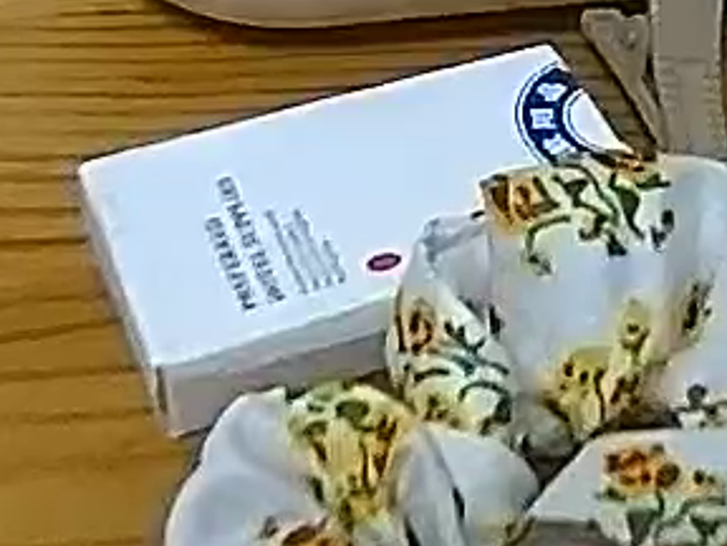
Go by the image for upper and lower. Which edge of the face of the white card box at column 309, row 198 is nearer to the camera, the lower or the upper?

Lower.

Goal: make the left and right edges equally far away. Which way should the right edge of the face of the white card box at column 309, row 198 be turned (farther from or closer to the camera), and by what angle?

Turn it farther from the camera by 2°.

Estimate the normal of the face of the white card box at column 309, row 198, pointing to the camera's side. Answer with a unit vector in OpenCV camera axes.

(0.00, -0.66, -0.75)

